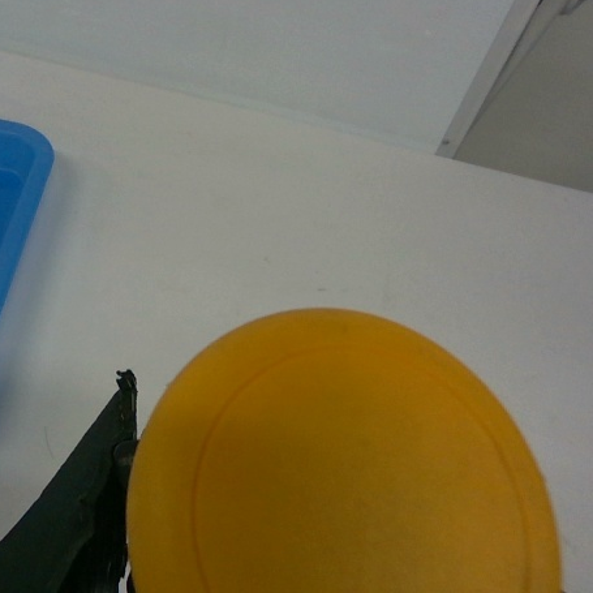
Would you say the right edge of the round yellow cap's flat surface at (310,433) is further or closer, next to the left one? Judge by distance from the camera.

further

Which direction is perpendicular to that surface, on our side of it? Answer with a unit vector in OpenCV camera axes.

[0.12, -0.20, -0.97]

